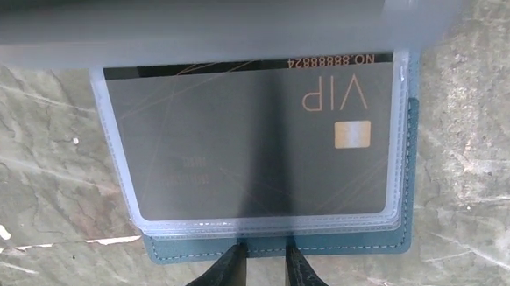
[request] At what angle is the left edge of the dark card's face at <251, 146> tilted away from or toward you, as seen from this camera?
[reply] Away from me by 8 deg.
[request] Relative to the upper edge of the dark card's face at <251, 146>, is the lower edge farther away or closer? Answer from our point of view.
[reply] Farther away.
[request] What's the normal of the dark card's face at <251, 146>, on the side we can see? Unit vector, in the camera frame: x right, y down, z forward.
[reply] [-0.12, 0.30, -0.95]
